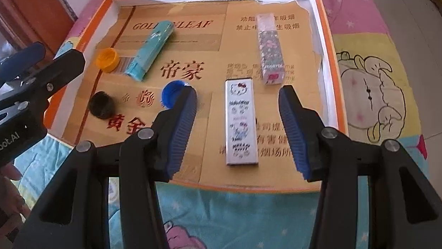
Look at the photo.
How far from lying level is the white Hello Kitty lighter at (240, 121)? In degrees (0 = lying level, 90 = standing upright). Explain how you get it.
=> Ends: upper (238, 78); lower (242, 164)
Axis, lower to upper (right, down, forward): (-0.01, -0.96, 0.29)
Up: (-0.18, -0.31, -0.93)
Result: 2°
